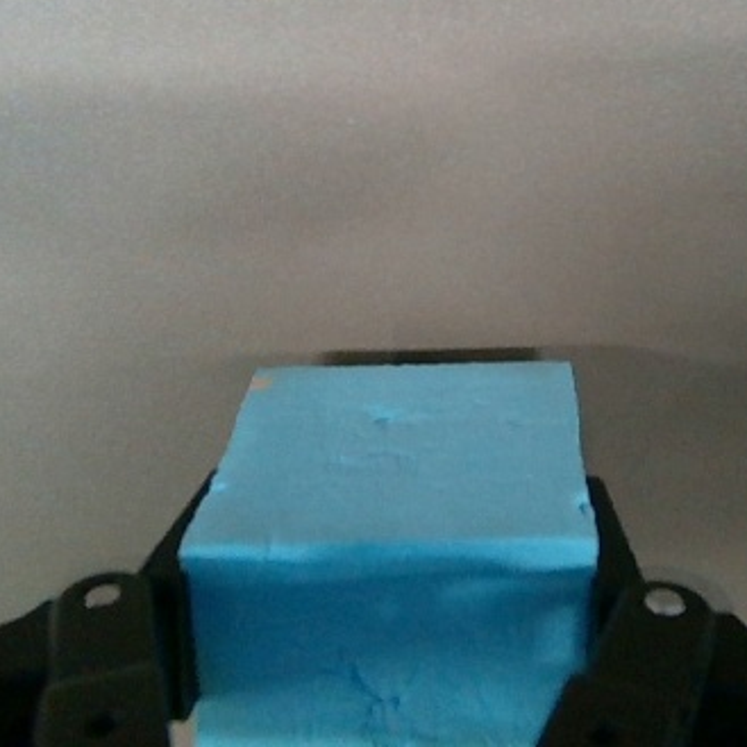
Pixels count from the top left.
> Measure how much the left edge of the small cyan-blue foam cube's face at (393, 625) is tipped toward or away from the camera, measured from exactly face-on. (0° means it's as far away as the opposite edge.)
Away by 4°.
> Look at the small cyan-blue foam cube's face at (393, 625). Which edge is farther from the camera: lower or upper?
Lower.
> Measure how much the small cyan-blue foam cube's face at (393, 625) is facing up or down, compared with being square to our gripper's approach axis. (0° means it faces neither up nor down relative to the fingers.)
Down by 8°.
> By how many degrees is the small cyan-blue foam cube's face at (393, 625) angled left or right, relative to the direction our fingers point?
0°.
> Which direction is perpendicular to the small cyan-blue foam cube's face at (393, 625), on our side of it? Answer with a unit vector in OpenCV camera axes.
(-0.09, 0.40, -0.91)
